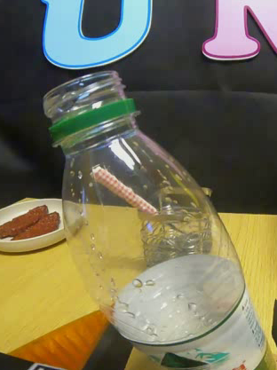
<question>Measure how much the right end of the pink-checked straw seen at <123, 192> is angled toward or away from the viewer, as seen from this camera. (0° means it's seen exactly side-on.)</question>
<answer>toward by 7°</answer>
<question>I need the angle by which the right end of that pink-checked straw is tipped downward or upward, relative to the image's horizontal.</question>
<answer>down by 36°</answer>
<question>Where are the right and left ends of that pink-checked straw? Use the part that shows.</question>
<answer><156, 215> and <92, 168></answer>
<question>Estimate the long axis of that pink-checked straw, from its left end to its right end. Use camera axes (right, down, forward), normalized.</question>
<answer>x=0.77, y=0.63, z=-0.09</answer>
